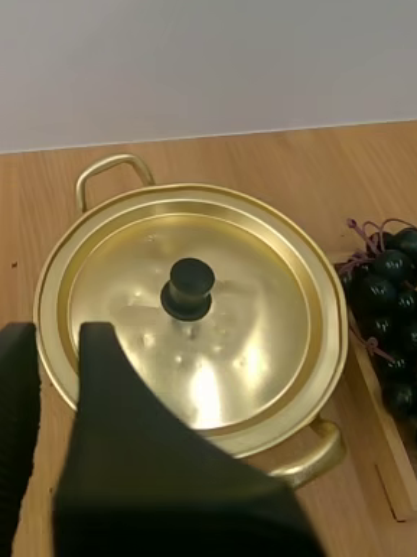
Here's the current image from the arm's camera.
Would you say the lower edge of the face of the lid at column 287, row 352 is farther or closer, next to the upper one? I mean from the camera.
Closer.
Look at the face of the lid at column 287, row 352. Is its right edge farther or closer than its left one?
Farther.
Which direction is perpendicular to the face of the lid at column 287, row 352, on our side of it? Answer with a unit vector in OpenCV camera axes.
x=0.07, y=-0.56, z=-0.83
